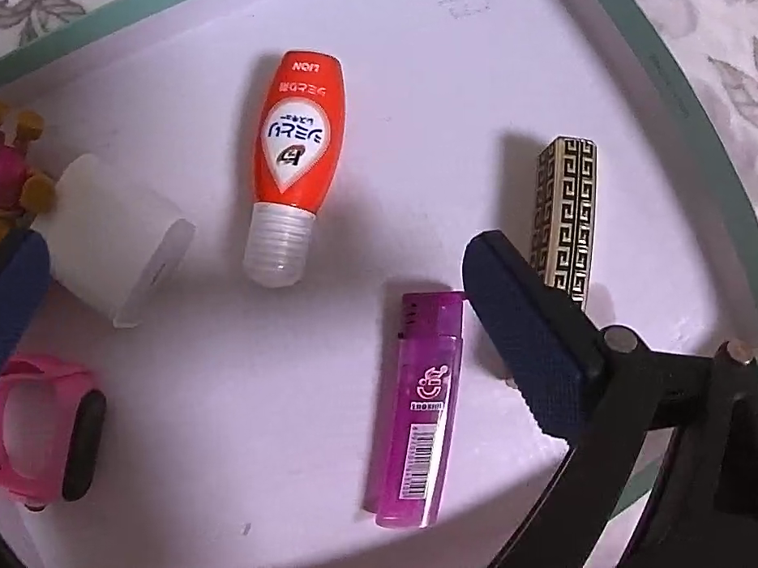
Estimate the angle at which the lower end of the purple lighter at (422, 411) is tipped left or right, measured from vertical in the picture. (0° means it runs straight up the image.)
7° left
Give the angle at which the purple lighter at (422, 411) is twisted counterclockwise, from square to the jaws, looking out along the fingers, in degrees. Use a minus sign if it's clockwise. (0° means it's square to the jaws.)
-7
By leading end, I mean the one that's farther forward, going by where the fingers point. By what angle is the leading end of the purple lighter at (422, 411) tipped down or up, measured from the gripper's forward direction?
50° up
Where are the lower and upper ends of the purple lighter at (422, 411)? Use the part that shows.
(403, 528) and (432, 291)
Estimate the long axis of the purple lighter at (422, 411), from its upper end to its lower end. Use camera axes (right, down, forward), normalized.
(-0.04, 1.00, -0.05)
